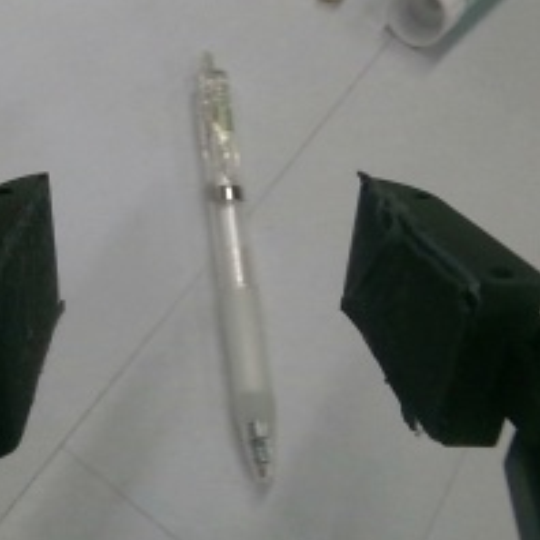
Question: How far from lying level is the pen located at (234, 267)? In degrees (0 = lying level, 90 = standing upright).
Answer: 1 degree

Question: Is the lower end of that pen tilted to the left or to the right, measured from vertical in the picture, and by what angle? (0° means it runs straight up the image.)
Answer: to the right by 7 degrees

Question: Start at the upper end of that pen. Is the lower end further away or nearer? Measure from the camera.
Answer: nearer

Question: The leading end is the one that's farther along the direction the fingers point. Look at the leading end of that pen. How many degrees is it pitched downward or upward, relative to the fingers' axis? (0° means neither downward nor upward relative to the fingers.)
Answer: upward by 47 degrees

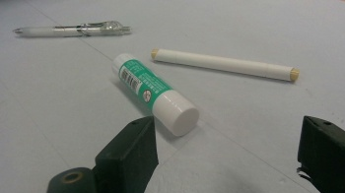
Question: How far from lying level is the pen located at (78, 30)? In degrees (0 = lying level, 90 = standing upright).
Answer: 1 degree

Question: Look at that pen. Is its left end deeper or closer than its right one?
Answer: deeper

